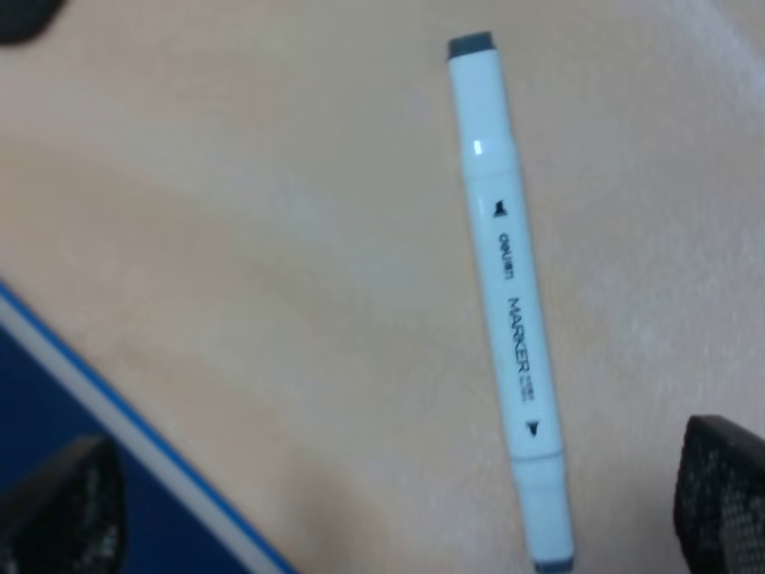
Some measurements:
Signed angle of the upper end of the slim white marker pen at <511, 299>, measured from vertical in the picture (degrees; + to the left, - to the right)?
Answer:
10
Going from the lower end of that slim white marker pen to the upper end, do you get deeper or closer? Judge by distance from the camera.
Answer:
closer
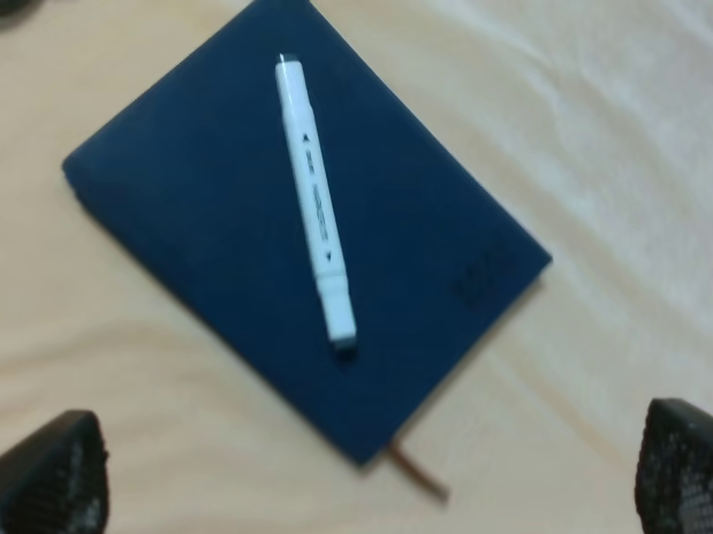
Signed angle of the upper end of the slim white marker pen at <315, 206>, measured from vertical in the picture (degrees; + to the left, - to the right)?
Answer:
12
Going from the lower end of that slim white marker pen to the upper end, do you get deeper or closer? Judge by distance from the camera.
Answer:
deeper
